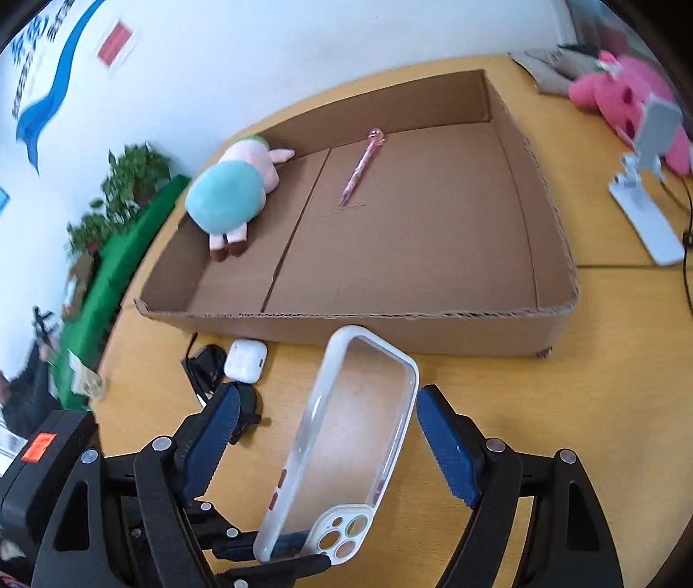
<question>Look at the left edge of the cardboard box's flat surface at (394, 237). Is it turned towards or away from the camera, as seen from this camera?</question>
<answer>Away</answer>
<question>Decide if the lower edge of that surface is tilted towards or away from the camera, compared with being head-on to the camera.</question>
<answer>Towards</answer>
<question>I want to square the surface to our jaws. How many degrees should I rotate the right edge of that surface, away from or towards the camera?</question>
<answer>Turn it 28 deg away from the camera</answer>
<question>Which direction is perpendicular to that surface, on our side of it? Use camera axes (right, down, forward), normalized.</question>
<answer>[-0.41, -0.50, -0.76]</answer>
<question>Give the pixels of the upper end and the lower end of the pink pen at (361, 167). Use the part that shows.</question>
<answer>(382, 130) and (341, 206)</answer>
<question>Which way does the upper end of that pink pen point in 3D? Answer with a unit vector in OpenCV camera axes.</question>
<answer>[0.38, -0.87, 0.32]</answer>
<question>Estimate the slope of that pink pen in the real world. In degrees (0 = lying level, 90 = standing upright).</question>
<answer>1 deg</answer>
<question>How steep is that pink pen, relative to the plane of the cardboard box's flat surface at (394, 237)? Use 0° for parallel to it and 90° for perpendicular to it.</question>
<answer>2 deg</answer>
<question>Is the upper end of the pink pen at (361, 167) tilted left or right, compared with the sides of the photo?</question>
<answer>Right</answer>
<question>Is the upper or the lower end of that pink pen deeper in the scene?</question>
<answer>Upper</answer>
